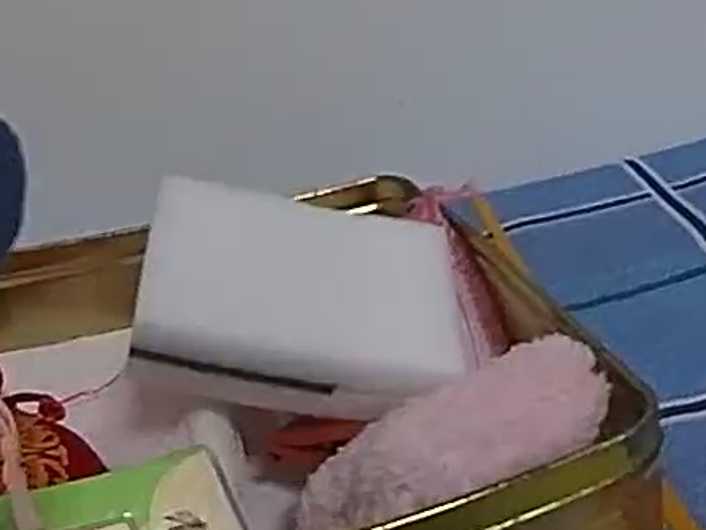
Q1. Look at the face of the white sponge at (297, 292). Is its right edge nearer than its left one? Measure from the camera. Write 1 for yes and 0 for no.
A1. 0

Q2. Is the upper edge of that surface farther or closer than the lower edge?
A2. Farther

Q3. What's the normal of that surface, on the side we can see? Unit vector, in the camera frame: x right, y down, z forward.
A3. x=0.35, y=-0.62, z=-0.70

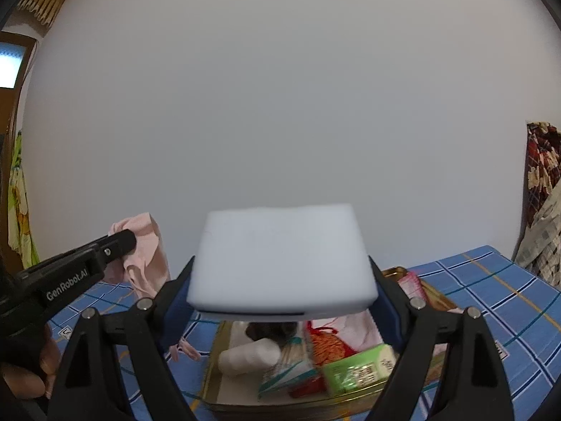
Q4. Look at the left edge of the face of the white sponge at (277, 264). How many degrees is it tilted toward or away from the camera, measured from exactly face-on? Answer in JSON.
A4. {"direction": "away", "degrees": 3}

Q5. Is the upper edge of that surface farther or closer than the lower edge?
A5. Farther

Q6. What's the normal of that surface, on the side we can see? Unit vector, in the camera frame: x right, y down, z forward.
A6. x=-0.03, y=-0.69, z=-0.72

